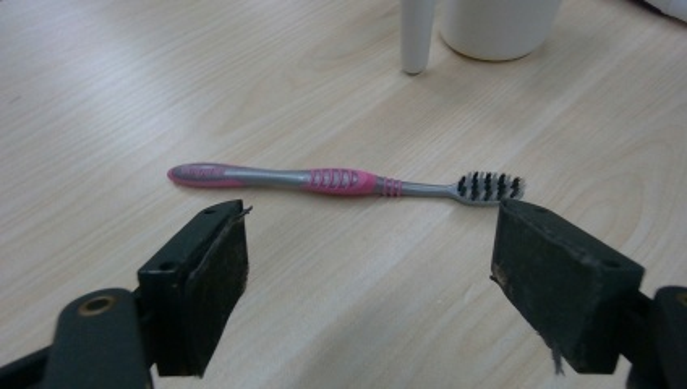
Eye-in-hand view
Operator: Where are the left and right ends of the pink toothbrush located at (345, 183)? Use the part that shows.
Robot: (167, 170) and (523, 195)
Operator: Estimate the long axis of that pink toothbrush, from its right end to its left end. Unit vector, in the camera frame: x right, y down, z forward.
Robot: [-0.99, -0.07, 0.13]
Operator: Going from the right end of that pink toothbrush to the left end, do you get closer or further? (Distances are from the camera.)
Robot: Further.
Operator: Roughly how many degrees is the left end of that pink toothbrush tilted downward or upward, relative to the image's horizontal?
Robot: Upward by 4°.
